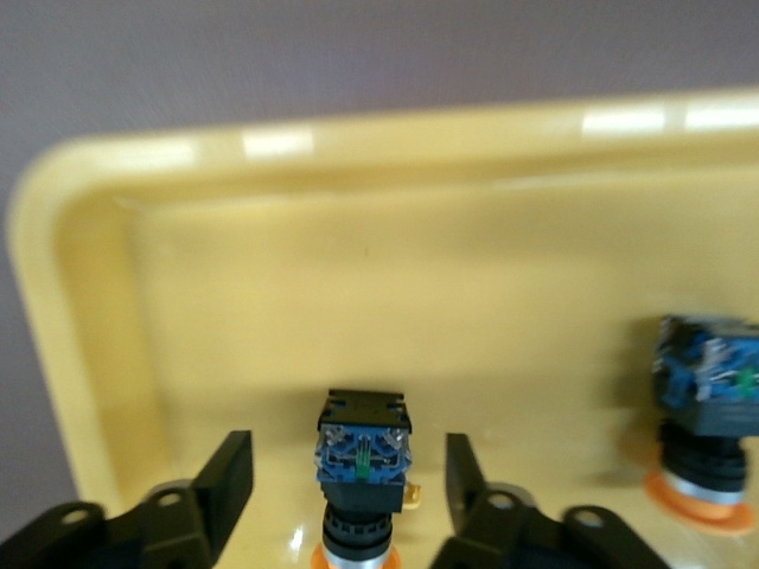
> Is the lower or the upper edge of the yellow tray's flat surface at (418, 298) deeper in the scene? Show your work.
Normal (right, down, forward): (0.00, 0.25, -0.97)
Result: lower
